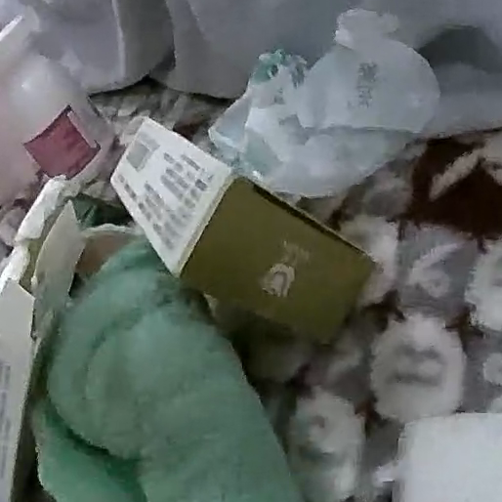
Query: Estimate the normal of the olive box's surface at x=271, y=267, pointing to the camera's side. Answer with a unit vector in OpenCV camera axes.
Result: (0.35, 0.36, -0.87)
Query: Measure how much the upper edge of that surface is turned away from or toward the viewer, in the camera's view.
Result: 24 degrees toward the viewer
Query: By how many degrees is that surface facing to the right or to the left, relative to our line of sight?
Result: 24 degrees to the right
